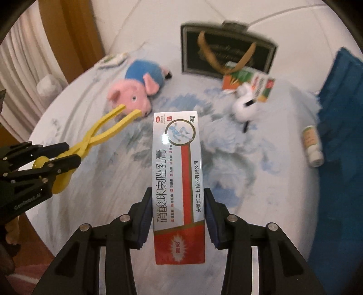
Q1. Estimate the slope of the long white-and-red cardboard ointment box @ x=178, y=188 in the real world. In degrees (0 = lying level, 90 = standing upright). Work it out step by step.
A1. Ends: lower x=178, y=265; upper x=178, y=111
Axis, upper to lower (right, down, forward): (0.01, 0.94, -0.34)
Up: (-0.02, -0.53, -0.85)
Result: 12°.

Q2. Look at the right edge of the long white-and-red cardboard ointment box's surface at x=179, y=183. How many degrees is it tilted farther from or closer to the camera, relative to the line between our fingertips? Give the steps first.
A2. Normal (right, down, forward): (0.00, -0.34, -0.94)
Line between the fingertips: (1.00, 0.00, 0.02)
Result: Closer by 1°.

